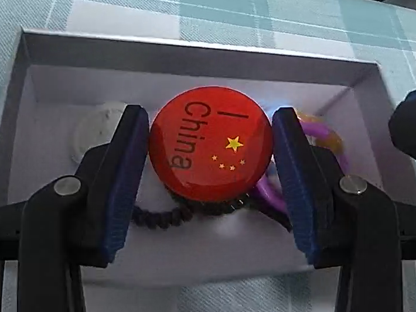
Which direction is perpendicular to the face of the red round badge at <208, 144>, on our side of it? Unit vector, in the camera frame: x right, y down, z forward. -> (-0.09, -0.38, -0.92)
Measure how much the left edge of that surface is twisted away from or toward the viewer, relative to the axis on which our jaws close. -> away from the viewer by 6 degrees
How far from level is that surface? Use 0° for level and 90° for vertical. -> 22 degrees
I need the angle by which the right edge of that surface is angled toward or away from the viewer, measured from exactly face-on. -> toward the viewer by 6 degrees
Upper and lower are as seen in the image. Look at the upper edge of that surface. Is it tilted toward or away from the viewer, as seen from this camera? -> away from the viewer
